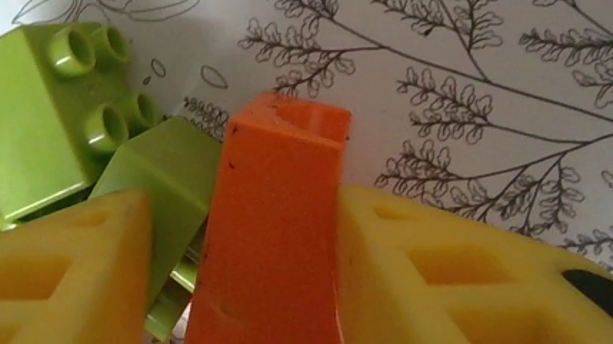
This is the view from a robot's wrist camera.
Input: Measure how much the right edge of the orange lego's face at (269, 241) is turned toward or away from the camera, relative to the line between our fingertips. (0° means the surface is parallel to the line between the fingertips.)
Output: Toward the camera by 11 degrees
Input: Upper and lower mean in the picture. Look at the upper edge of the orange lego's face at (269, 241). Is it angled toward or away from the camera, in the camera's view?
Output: Toward the camera
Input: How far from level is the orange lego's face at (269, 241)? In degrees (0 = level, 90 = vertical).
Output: 4 degrees
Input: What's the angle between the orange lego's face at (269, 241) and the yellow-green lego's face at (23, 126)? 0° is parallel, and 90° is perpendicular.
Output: 4 degrees
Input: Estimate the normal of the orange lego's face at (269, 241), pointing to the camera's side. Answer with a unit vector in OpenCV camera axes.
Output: [-0.06, 0.24, -0.97]
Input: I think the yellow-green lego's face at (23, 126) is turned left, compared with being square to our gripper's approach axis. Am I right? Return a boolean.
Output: True
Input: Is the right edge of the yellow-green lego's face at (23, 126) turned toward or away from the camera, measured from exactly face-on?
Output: Toward the camera
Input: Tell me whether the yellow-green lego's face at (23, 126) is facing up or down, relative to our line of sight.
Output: Down
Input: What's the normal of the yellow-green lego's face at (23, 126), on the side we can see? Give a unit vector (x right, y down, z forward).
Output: [-0.12, 0.27, -0.96]
